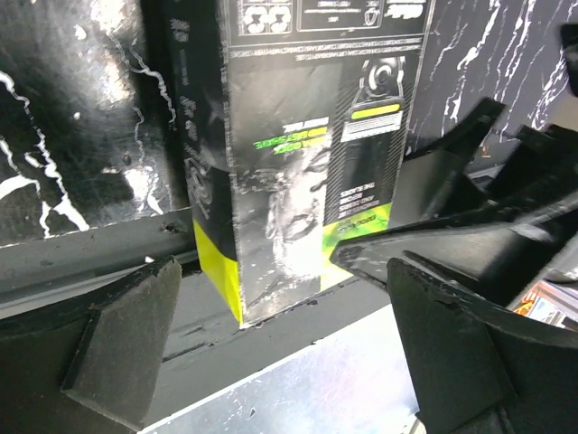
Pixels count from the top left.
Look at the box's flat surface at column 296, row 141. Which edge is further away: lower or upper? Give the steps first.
Normal (right, down, forward): (0.55, 0.47, -0.69)
Result: The lower edge
